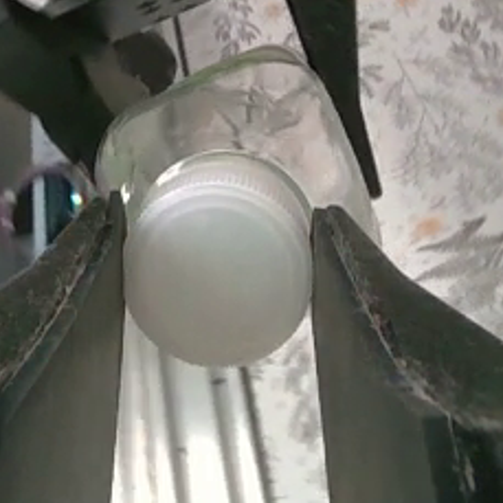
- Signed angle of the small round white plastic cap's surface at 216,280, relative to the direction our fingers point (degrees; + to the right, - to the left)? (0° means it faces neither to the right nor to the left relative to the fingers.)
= 3
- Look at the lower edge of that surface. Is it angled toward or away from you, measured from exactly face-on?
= Away
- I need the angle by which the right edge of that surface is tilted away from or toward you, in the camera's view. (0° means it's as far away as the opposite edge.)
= 2 deg away
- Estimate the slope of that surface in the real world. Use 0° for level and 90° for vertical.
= 64 deg
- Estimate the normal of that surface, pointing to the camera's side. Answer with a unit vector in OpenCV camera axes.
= [0.06, 0.50, -0.87]
